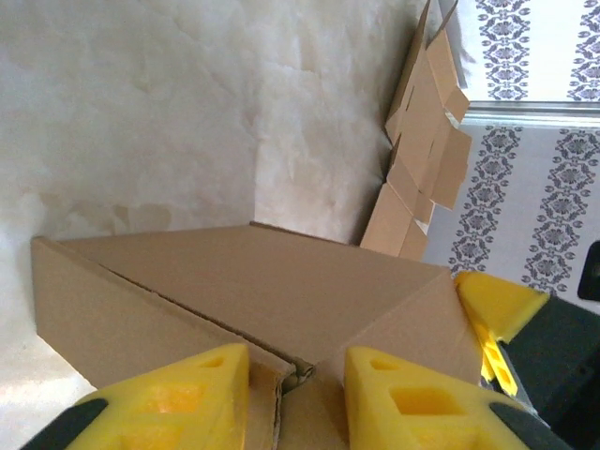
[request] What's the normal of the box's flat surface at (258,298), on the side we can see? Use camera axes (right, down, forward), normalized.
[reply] [0.08, -0.98, -0.16]
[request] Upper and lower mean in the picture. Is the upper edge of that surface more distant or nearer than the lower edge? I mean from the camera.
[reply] More distant.
